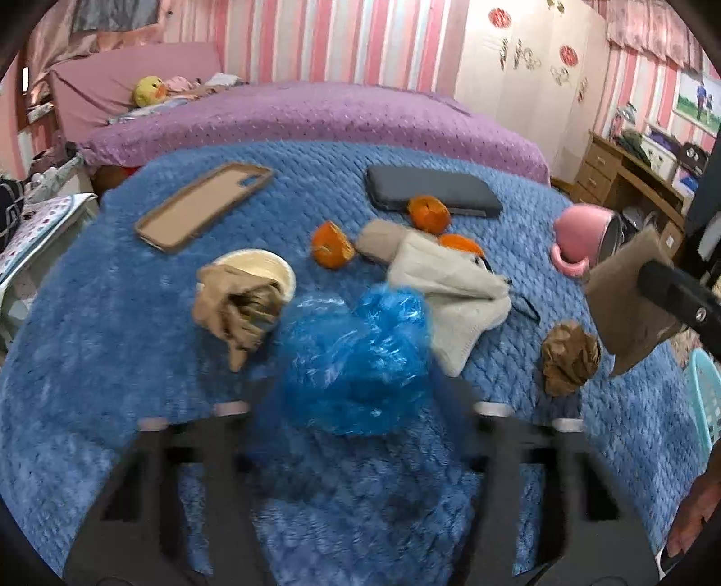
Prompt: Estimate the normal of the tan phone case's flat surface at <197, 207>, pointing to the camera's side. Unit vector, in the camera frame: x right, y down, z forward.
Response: (0.11, -0.66, -0.74)

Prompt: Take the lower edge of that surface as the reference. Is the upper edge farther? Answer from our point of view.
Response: Yes

